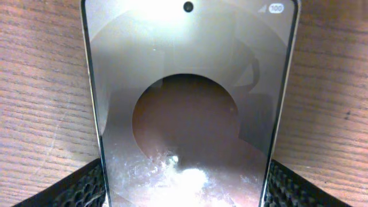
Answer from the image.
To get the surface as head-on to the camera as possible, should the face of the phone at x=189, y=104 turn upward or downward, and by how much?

turn it 18° upward

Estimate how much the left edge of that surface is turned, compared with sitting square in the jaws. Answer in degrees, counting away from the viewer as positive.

0

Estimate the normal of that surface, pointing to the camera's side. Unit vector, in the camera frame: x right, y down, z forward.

[-0.02, 0.31, -0.95]

